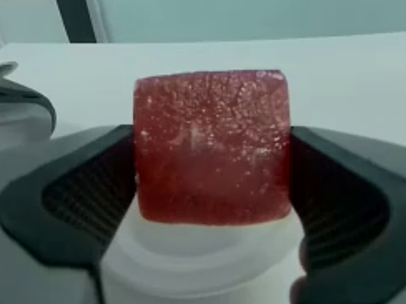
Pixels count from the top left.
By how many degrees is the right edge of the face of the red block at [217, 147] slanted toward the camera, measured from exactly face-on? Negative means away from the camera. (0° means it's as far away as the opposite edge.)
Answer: 3
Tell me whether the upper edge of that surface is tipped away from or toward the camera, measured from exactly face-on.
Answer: toward
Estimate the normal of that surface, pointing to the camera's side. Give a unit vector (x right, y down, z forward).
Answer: x=-0.11, y=0.25, z=-0.96
